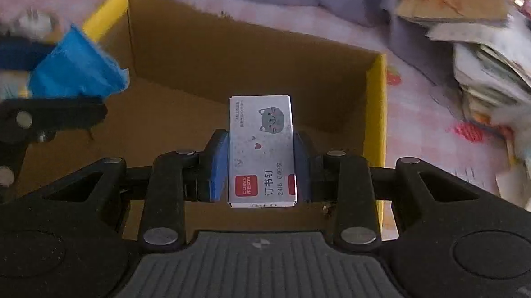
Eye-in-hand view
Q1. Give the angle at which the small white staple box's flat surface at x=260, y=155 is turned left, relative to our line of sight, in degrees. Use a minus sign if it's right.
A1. -1

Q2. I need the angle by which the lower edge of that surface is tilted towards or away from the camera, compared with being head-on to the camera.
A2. towards by 28°

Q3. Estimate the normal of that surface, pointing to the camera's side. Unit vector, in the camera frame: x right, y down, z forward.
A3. [0.02, -0.48, -0.88]

